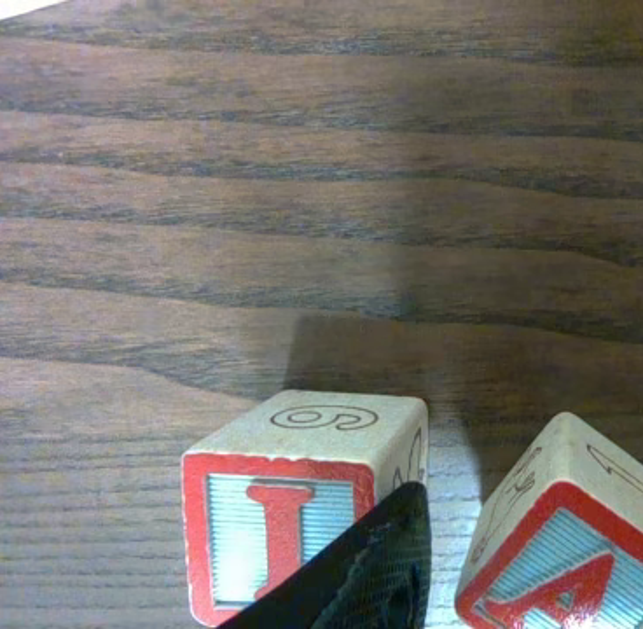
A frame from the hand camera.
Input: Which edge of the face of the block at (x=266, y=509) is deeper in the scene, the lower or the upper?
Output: the lower edge
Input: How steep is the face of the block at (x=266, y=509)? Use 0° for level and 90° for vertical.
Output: 1 degree
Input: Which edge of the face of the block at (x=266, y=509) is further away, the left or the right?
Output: the left edge
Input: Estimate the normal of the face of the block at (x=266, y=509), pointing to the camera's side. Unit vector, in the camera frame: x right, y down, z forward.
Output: (-0.39, 0.16, -0.91)
